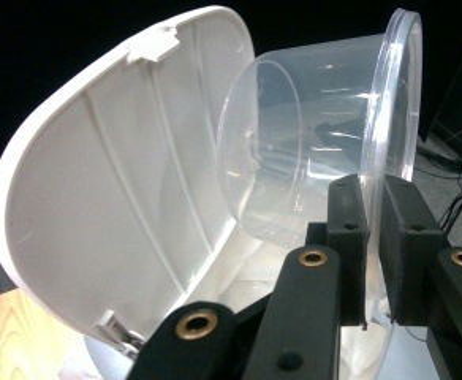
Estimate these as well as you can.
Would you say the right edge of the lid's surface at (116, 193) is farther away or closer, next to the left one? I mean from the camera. Farther away.
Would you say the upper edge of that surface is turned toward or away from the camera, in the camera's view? Toward.
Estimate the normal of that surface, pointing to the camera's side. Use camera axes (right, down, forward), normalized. x=0.89, y=0.28, z=-0.36
